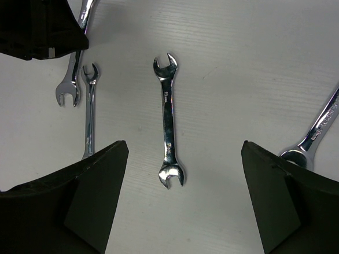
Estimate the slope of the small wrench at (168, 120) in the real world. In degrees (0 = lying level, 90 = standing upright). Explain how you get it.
Ends: upper (164, 53); lower (172, 188)
Axis, lower to upper (right, down, forward): (-0.05, -0.99, -0.11)
Up: (-0.27, 0.13, -0.95)
Result: 0 deg.
